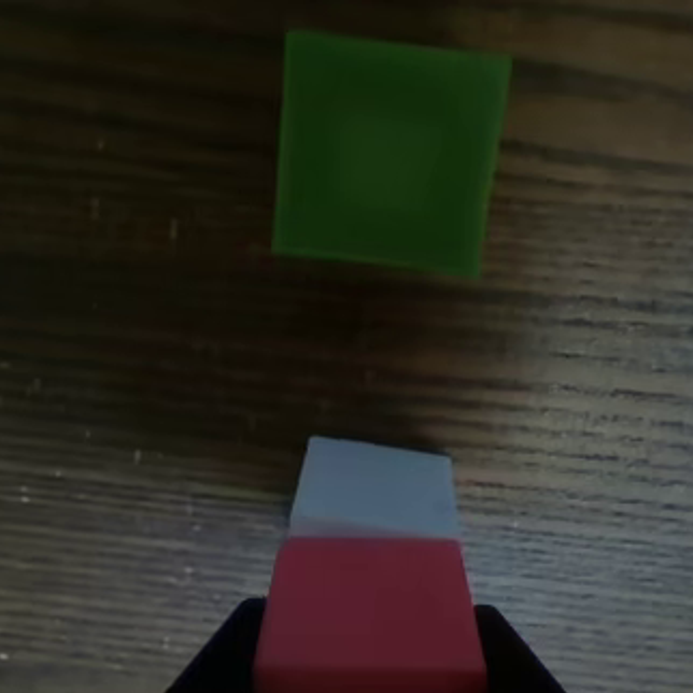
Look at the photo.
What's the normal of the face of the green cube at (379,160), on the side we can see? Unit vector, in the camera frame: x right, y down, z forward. (-0.03, 0.26, -0.96)
